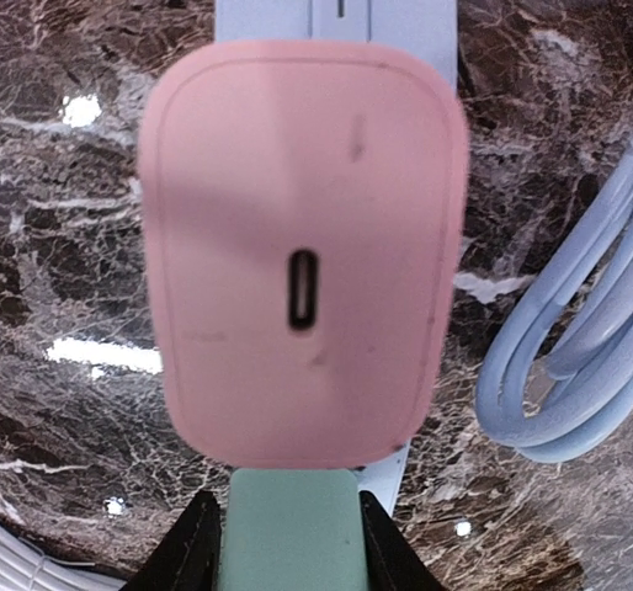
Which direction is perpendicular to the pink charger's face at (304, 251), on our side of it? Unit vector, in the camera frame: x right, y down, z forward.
x=0.07, y=0.39, z=-0.92

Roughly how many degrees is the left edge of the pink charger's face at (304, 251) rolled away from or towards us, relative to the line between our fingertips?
0°

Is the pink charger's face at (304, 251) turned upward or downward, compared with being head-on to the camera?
Down

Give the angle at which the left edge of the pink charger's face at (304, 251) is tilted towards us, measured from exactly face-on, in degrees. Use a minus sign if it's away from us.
3

